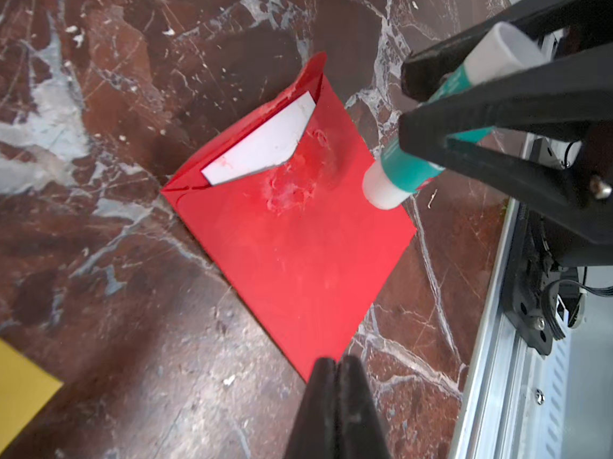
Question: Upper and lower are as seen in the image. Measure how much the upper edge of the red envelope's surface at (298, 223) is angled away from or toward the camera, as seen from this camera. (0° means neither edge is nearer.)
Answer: 6 deg away.

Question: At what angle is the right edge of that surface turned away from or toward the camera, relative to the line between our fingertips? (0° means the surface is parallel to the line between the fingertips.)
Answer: 42 deg away.

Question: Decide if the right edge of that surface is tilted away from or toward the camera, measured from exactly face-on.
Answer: Away.

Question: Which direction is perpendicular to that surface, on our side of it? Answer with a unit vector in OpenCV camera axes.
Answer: x=0.60, y=-0.08, z=-0.80

